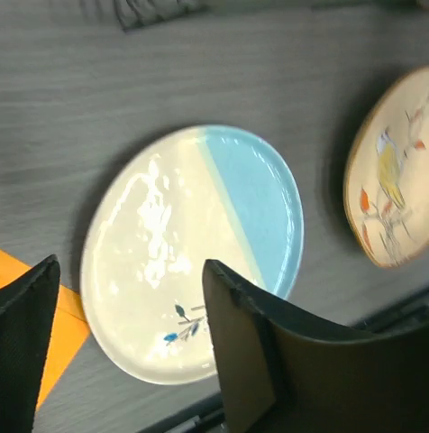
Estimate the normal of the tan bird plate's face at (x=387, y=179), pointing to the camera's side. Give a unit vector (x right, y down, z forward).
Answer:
(0.60, 0.19, -0.78)
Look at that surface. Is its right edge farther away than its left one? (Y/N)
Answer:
Y
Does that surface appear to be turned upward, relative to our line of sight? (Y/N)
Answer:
N
